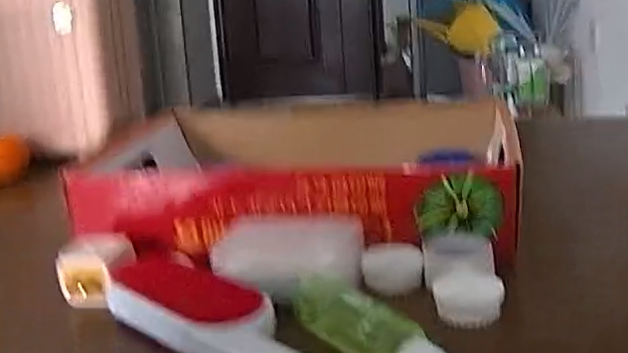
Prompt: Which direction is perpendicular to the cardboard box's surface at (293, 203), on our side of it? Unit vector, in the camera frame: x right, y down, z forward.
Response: (-0.19, 0.28, -0.94)

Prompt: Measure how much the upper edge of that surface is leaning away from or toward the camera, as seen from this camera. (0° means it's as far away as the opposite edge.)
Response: Toward by 19°

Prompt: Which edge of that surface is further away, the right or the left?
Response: Left

